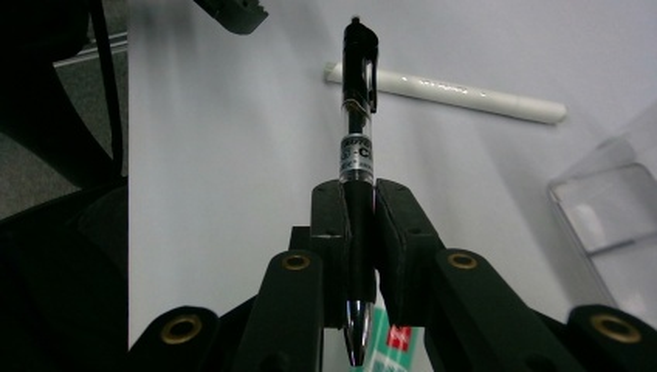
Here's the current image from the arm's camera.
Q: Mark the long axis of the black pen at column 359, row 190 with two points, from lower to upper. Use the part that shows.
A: column 361, row 365 and column 357, row 17
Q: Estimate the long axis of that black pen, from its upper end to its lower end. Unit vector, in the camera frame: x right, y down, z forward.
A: [-0.03, 0.89, -0.45]
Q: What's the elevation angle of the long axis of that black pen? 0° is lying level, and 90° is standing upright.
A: 3 deg.
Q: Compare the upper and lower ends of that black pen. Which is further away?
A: The upper end.
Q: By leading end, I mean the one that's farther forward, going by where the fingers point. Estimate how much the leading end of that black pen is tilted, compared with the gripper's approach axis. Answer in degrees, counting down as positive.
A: -45
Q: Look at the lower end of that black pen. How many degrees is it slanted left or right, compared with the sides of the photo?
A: 1 deg right.
